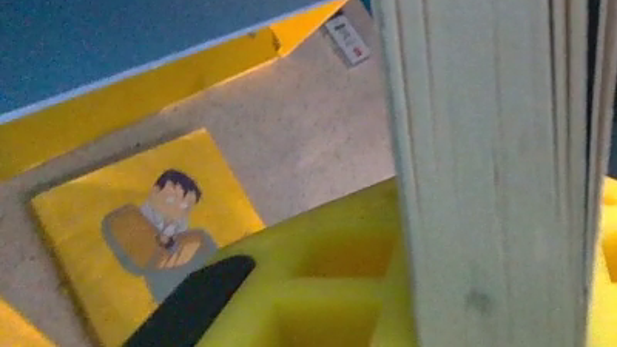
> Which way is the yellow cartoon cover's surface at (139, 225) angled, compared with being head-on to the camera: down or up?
up
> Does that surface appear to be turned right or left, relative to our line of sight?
right
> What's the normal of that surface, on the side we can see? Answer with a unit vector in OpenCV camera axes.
[0.50, -0.38, -0.78]
